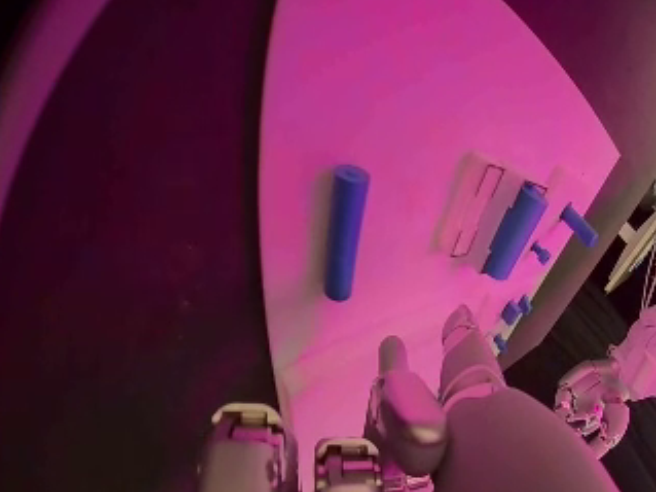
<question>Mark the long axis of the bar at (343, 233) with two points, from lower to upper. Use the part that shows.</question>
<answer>(336, 301) and (354, 165)</answer>
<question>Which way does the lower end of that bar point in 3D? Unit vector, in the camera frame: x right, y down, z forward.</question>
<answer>[-0.08, 0.85, 0.53]</answer>
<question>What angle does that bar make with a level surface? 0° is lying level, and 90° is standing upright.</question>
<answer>0°</answer>
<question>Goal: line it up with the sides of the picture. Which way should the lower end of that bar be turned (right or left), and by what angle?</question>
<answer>turn it 8° right</answer>
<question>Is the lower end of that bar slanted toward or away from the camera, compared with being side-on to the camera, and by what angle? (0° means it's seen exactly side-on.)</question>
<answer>31° away</answer>
